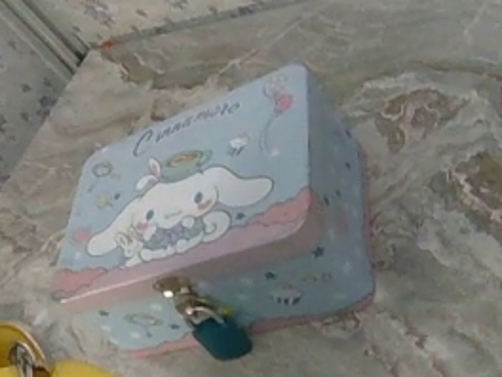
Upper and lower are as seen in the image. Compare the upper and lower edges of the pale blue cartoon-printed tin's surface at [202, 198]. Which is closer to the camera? The lower edge.
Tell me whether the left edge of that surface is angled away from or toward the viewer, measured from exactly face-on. Away from the viewer.
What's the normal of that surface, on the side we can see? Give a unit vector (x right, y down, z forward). (-0.52, -0.57, -0.63)
